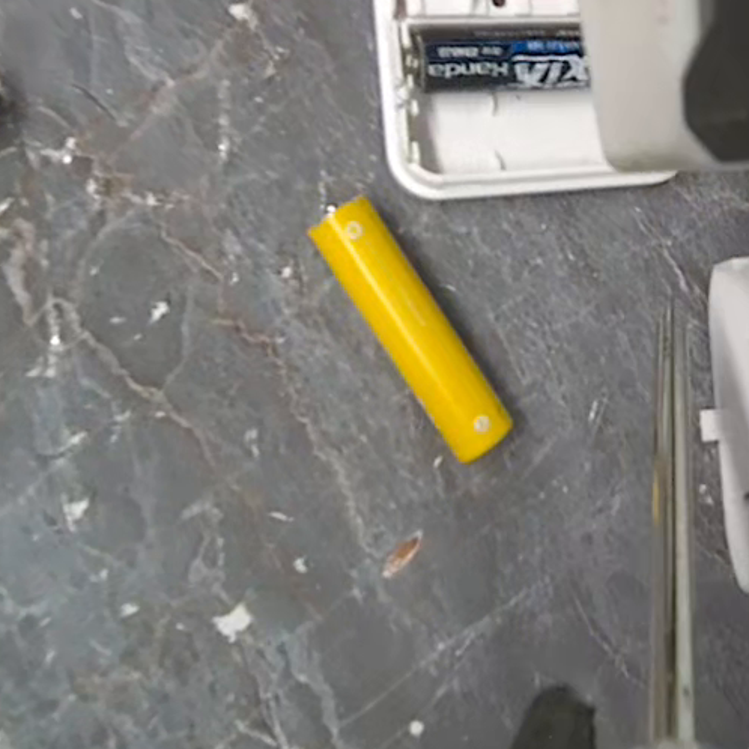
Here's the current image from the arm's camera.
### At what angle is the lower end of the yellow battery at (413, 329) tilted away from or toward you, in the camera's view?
away by 2°

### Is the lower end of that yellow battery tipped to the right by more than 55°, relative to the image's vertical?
no

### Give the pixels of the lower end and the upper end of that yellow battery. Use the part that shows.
(489, 451) and (337, 206)

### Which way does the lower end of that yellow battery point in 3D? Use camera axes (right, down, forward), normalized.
x=0.55, y=0.83, z=0.04

